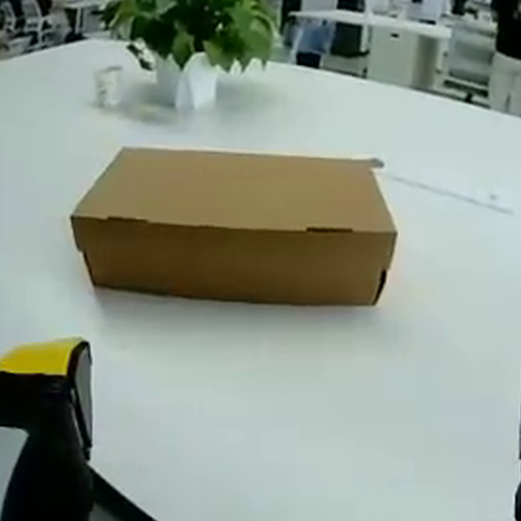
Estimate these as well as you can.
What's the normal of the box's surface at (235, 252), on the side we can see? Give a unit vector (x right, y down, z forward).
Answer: [-0.05, 0.65, -0.76]
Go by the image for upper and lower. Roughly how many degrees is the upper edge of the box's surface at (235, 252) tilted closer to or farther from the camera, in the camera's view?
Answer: 40 degrees closer
